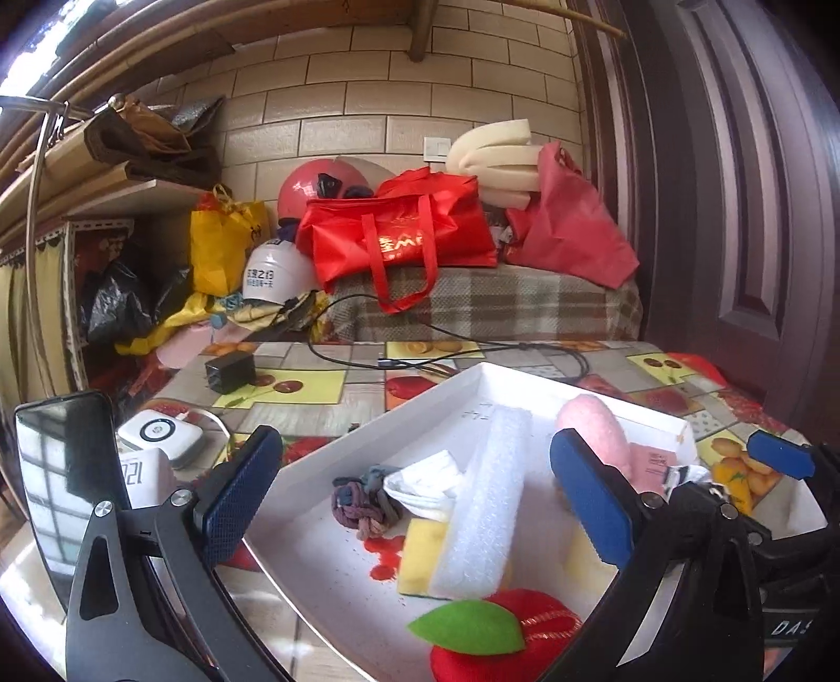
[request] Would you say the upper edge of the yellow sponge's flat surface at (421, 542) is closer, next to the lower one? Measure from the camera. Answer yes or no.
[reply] No
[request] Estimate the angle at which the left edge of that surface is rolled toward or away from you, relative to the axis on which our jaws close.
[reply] 1 degree away from me
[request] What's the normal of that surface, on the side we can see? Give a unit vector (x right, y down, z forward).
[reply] (0.01, -0.90, -0.43)
